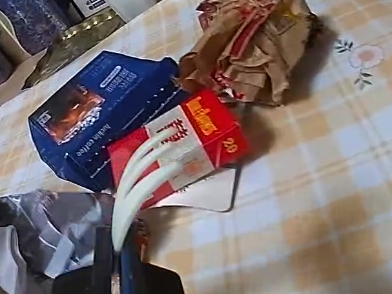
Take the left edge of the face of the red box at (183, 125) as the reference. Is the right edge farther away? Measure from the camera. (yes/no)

No.

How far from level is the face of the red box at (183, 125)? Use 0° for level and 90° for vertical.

2°.

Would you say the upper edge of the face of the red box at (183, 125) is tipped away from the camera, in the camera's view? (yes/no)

Yes.

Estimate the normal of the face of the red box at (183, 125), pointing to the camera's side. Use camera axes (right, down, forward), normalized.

(-0.43, -0.66, -0.62)

